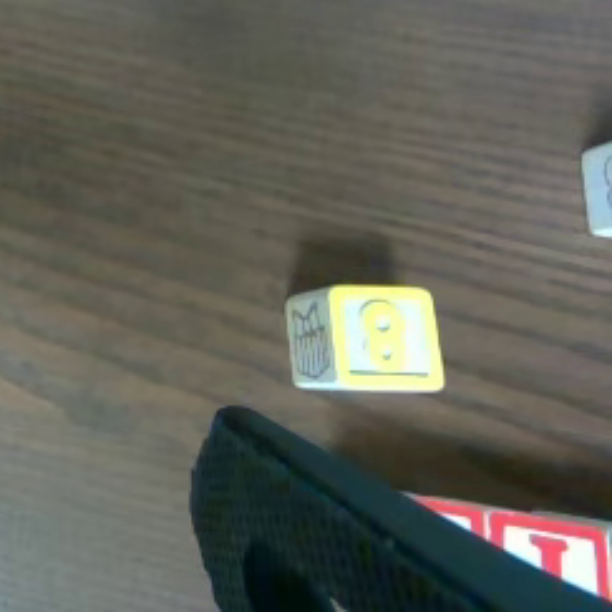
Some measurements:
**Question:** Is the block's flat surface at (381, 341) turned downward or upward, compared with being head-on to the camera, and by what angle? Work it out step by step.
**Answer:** Normal (right, down, forward): x=0.39, y=-0.07, z=-0.92
Result: 2 deg upward

